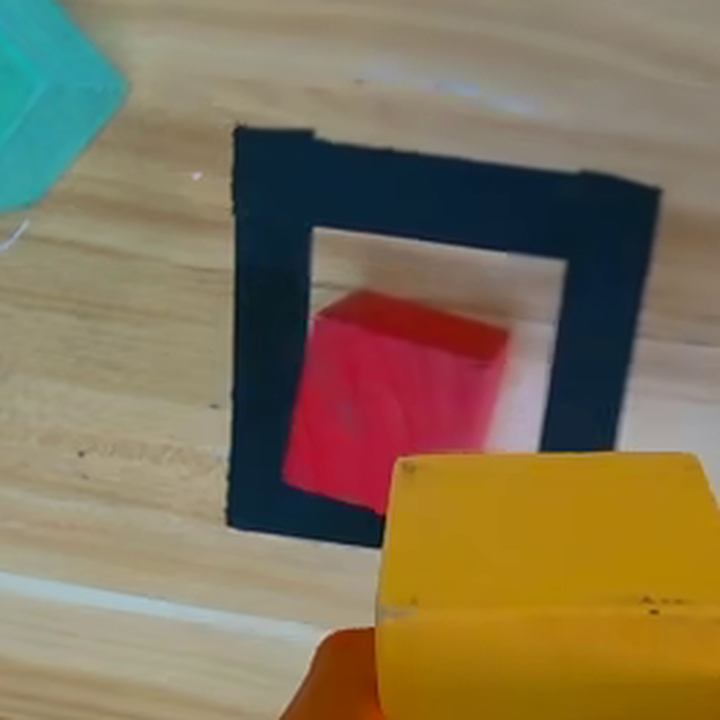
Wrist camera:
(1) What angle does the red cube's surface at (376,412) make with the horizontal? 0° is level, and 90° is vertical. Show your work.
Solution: Normal (right, down, forward): [-0.30, 0.14, -0.94]
Up: [-0.25, 0.21, -0.95]
Result: 5°
